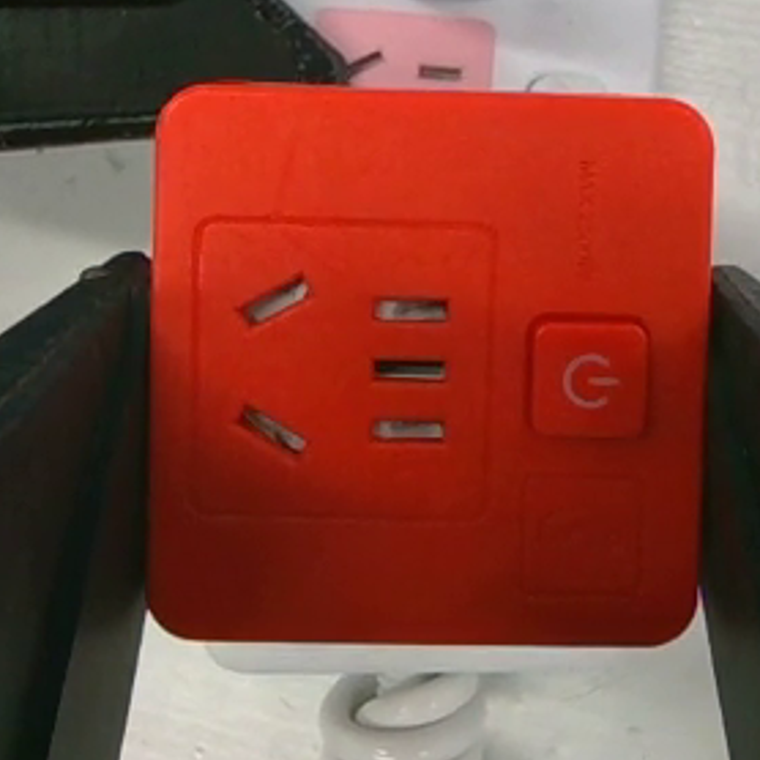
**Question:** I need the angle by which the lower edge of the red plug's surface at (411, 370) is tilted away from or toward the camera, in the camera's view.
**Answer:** Away by 11°

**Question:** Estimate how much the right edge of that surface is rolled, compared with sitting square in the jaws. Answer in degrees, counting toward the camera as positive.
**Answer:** -1

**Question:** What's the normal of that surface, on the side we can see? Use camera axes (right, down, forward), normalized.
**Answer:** (-0.04, 0.20, -0.98)

